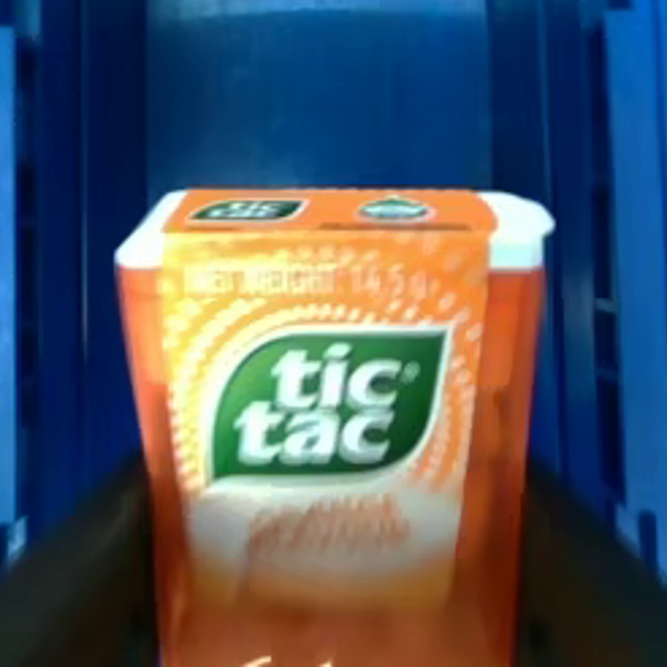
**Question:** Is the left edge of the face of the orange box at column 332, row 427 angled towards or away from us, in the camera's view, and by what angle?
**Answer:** 0 degrees

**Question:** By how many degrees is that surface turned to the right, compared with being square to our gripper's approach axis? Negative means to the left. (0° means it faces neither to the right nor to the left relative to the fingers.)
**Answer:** 3

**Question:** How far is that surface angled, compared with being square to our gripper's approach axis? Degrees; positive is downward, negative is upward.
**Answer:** -16

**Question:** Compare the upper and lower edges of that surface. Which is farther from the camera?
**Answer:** The lower edge

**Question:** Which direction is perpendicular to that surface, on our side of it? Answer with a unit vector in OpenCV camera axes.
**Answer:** (0.00, 0.34, -0.94)

